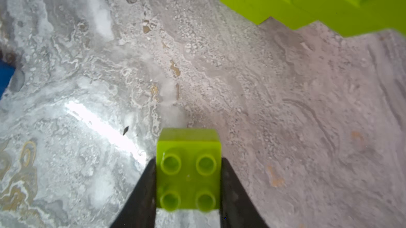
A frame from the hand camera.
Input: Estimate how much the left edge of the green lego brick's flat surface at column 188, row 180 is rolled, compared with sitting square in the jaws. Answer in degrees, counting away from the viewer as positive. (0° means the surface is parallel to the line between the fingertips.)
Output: 1
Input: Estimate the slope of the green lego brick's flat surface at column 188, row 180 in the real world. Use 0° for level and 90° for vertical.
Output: 5°
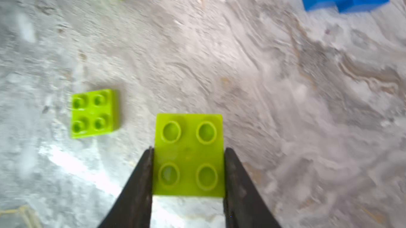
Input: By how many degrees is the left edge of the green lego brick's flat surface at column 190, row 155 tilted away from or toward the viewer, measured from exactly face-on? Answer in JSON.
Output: {"direction": "away", "degrees": 4}
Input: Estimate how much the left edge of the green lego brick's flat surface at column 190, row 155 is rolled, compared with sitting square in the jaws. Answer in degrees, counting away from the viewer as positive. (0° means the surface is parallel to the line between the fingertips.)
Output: 5
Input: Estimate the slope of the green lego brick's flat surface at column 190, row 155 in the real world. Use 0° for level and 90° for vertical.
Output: 12°
